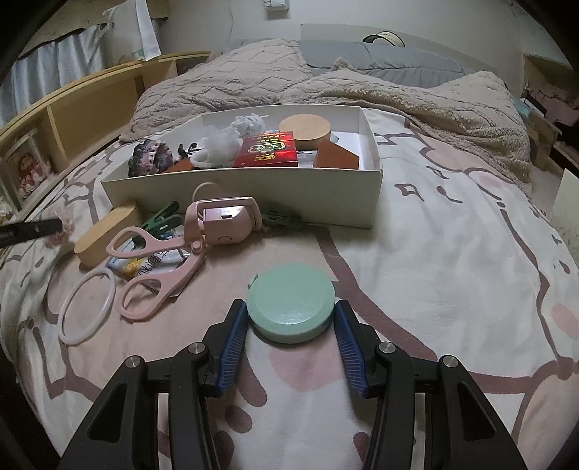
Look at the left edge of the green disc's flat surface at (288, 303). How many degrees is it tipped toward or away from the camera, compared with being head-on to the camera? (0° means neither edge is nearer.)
6° away from the camera.
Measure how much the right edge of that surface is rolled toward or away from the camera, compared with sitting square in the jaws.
5° toward the camera.
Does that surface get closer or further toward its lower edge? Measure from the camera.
Closer.
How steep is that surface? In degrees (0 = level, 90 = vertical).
2°.
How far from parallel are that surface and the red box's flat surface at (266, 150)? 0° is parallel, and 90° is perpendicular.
2°.
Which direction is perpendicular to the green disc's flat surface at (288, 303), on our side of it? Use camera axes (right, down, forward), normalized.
(-0.09, -0.75, -0.66)
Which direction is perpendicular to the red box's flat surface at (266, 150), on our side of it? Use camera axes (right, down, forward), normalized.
(-0.08, -0.72, -0.69)
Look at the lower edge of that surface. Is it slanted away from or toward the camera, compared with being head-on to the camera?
Toward the camera.
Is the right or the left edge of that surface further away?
The left edge.
